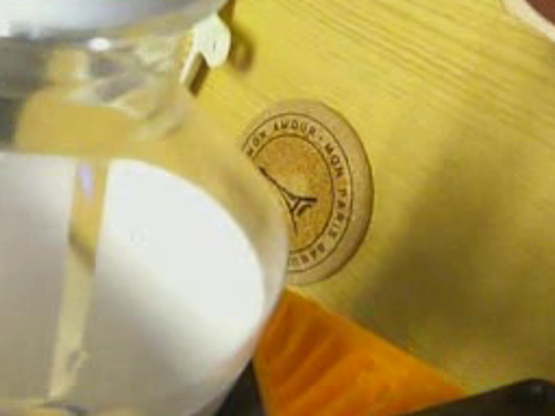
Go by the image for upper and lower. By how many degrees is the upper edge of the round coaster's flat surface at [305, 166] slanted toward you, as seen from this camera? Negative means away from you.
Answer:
-2
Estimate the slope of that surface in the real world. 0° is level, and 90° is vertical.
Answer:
0°.
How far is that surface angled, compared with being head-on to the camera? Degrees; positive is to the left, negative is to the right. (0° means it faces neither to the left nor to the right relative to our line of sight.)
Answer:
45
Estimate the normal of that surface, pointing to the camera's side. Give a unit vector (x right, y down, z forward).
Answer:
(-0.74, 0.00, -0.67)
